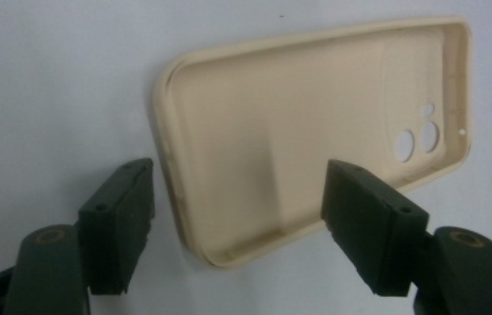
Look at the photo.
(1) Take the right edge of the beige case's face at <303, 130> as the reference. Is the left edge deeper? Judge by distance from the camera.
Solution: no
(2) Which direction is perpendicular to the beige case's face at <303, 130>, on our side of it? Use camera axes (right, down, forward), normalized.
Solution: (0.47, 0.12, -0.88)
